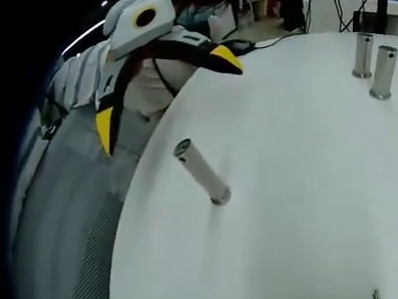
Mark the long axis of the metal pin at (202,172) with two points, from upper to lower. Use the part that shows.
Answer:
(178,143) and (227,201)
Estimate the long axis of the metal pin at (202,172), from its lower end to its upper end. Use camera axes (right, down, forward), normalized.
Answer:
(-0.51, -0.65, -0.56)
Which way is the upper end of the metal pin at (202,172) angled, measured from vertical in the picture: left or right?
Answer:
Left.
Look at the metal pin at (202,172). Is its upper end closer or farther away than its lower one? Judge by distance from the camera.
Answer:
Closer.
